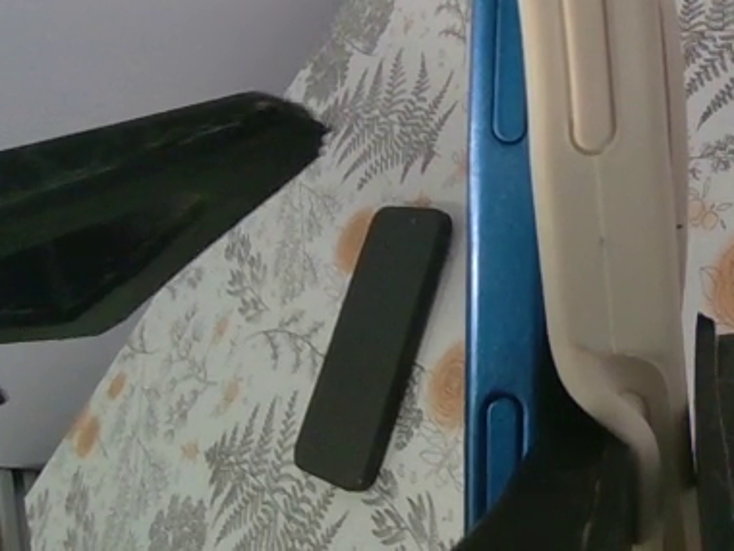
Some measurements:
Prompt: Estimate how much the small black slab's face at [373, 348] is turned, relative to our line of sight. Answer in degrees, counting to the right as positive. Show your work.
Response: Normal (right, down, forward): [-0.79, -0.28, -0.54]
Result: -54

